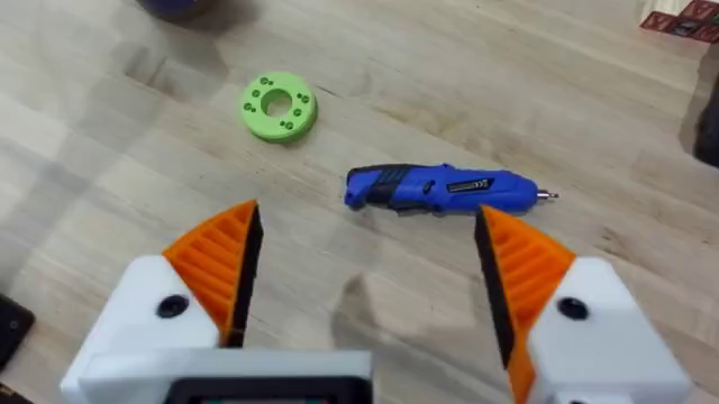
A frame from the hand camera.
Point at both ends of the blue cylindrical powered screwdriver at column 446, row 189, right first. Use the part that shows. column 557, row 195 and column 345, row 184
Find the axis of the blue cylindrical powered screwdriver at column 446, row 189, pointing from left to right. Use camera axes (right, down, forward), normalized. [0.99, 0.06, -0.13]
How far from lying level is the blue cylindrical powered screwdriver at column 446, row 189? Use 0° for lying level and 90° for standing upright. 3°
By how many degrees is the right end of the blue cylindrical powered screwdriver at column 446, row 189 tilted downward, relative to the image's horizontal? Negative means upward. 3
